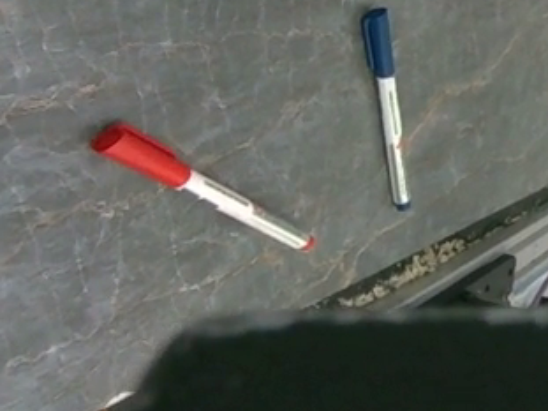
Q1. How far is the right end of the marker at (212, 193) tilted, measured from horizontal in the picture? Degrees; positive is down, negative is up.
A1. 29

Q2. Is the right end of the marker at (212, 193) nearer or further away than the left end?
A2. further away

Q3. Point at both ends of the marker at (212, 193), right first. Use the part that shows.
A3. (311, 248) and (100, 131)

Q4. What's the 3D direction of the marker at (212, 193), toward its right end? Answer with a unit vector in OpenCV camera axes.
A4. x=0.51, y=0.36, z=0.78

